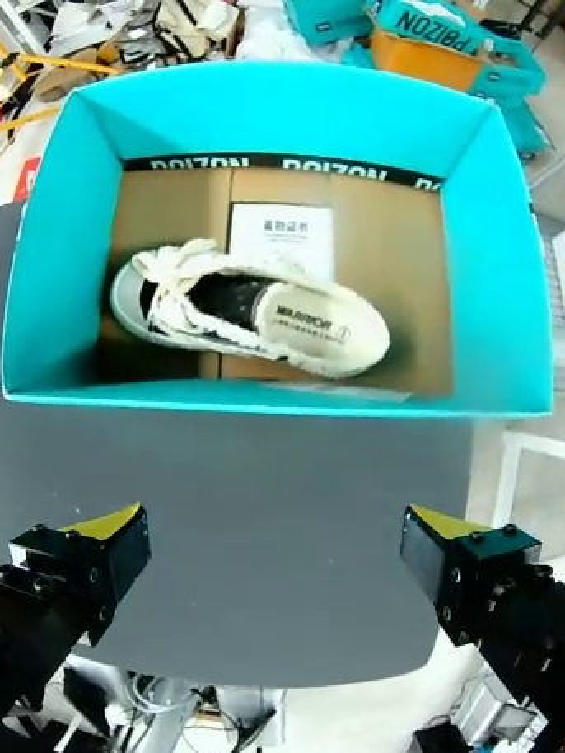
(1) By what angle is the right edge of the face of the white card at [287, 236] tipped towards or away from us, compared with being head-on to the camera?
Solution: Away from us by 1°
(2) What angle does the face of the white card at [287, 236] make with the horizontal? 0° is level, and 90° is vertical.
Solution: 1°
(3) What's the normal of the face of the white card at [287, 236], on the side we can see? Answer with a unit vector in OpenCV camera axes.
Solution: x=0.01, y=0.00, z=-1.00
